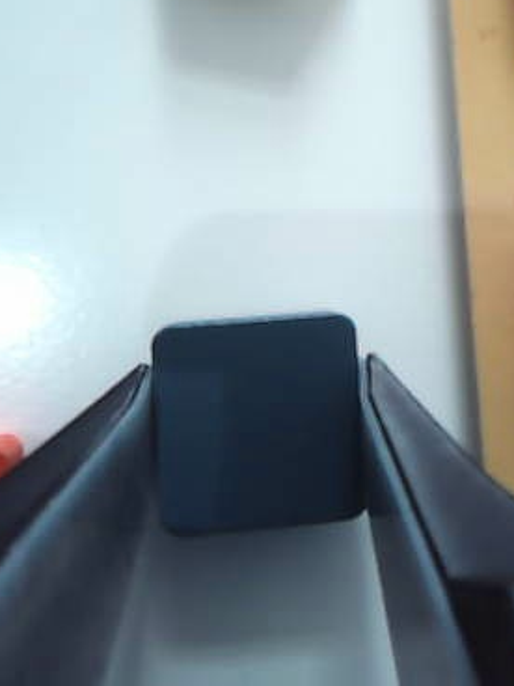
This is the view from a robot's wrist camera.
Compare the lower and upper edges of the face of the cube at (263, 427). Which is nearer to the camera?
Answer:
upper
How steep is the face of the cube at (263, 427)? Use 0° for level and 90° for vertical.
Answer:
4 degrees
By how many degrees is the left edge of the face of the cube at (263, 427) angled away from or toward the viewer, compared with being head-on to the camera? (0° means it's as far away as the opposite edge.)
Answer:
2 degrees away
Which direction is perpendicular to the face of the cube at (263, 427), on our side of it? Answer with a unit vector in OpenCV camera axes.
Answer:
[-0.04, 0.07, -1.00]
